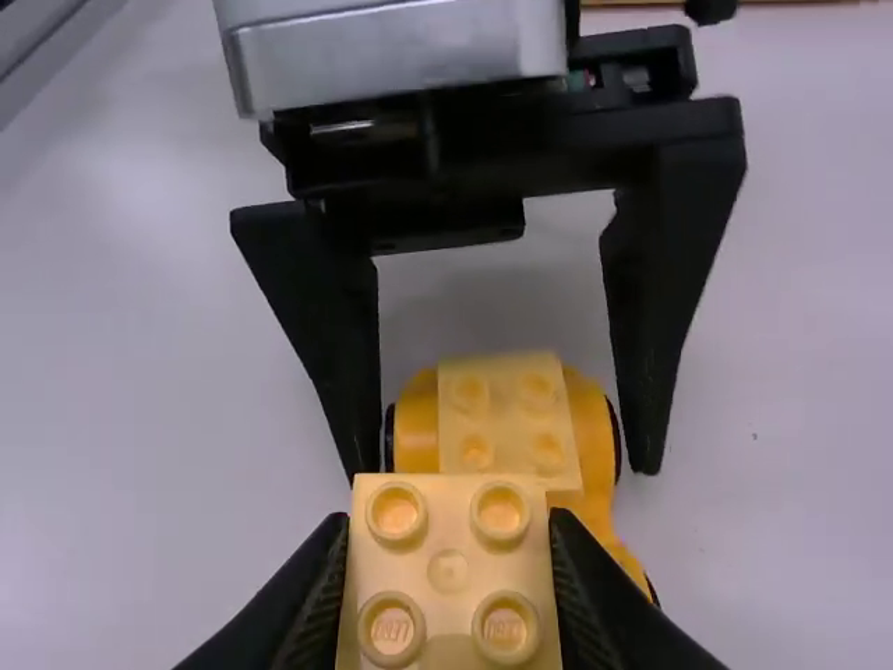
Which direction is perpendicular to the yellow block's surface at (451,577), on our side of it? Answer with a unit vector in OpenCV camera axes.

x=-0.01, y=-0.57, z=-0.82

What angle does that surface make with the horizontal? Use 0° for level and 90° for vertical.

4°

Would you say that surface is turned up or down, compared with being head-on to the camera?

up

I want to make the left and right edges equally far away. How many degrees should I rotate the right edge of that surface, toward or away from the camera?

0°

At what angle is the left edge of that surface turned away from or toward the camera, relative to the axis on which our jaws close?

0°

